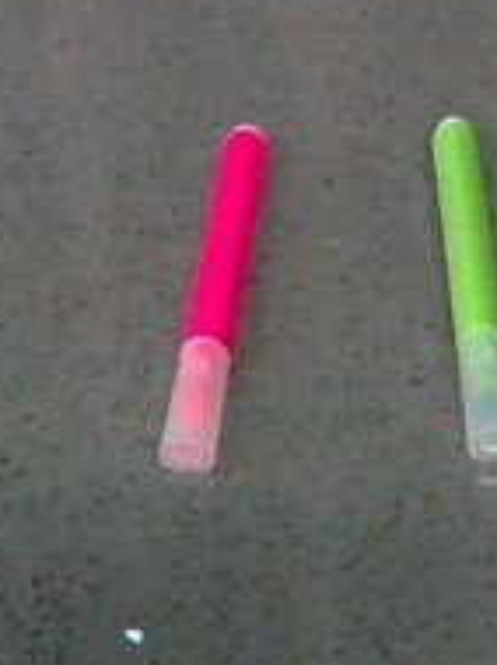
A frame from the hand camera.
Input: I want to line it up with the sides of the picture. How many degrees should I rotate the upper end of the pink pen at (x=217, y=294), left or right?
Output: Turn it left by 11 degrees
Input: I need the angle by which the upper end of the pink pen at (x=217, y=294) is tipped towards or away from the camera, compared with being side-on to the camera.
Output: Away from the camera by 43 degrees
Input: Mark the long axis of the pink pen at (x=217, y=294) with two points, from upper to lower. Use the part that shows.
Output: (x=248, y=126) and (x=184, y=472)
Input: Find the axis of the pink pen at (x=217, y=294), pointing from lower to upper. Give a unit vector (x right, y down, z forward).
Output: (0.12, -0.75, 0.66)
